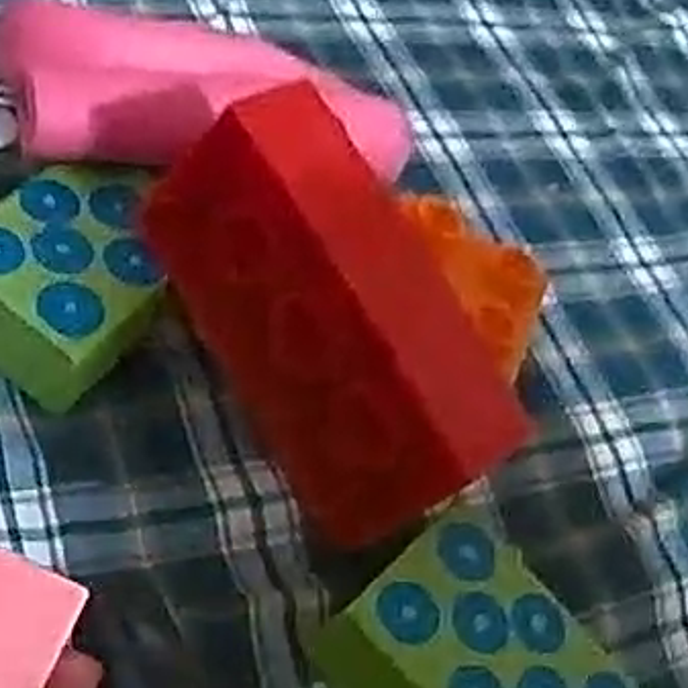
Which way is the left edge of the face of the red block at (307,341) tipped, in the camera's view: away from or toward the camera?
away
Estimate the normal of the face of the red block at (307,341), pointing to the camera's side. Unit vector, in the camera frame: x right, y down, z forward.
x=-0.58, y=0.32, z=-0.75
